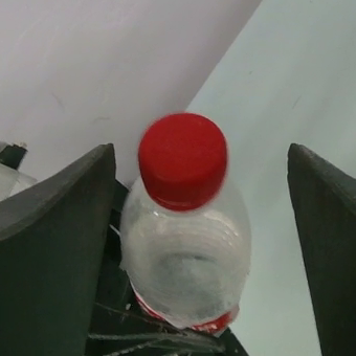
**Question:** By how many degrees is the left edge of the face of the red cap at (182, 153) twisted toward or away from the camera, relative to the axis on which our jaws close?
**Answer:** away by 1°

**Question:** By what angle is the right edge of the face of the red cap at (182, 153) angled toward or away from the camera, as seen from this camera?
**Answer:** toward by 5°

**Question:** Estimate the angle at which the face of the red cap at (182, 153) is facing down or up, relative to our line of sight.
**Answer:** up by 23°

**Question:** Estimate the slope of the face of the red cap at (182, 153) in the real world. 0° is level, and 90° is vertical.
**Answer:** 40°

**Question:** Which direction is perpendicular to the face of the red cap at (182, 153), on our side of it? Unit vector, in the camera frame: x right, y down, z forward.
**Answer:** x=-0.09, y=-0.33, z=-0.94

